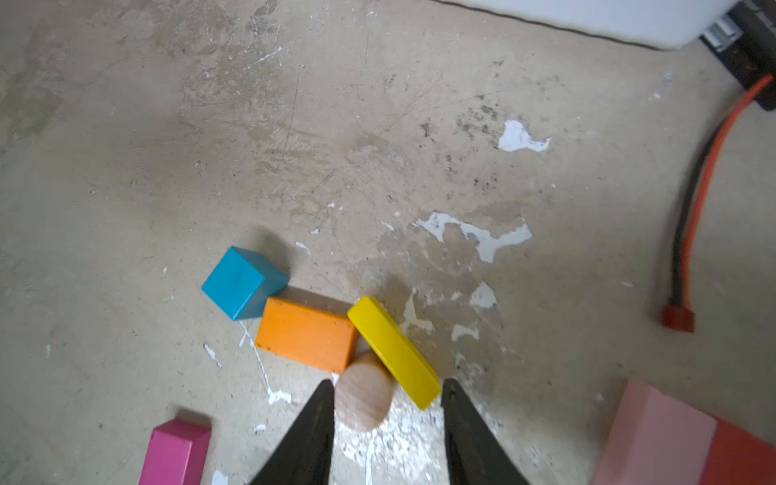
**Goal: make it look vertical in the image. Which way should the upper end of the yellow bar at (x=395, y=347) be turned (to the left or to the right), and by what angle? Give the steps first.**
Ends: upper (x=360, y=299); lower (x=434, y=400)
Result: turn it to the right by 36°

